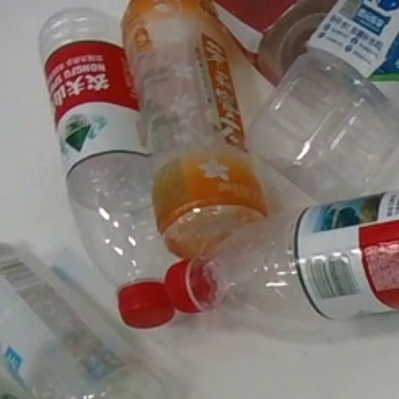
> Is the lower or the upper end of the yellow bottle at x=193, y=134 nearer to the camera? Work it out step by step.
Ends: upper x=170, y=0; lower x=215, y=254
Axis, lower to upper (right, down, forward): [-0.11, -0.82, 0.57]
Result: The lower end.
